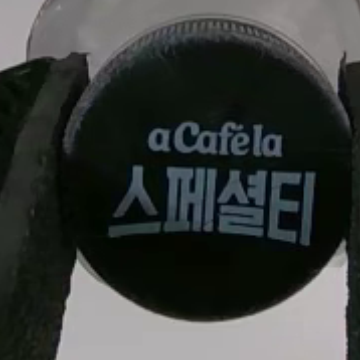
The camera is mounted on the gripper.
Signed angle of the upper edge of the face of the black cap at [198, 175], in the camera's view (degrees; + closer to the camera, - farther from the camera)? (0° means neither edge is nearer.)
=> 15
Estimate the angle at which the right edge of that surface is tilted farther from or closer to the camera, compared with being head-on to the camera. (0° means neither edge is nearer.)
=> Closer to the camera by 6 degrees
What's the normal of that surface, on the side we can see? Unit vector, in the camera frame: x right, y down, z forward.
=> (-0.13, 0.27, -0.95)
